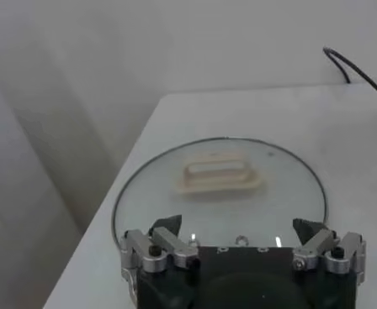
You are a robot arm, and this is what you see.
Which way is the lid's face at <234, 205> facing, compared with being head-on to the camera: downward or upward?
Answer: Upward.
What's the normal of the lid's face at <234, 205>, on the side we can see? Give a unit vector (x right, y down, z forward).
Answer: (-0.13, -0.81, -0.57)
